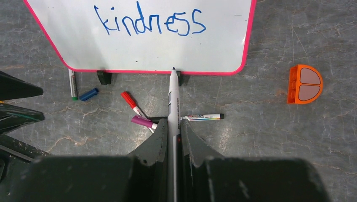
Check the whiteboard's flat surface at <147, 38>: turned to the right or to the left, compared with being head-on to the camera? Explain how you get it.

Normal (right, down, forward): (-0.19, 0.69, -0.70)
Result: left

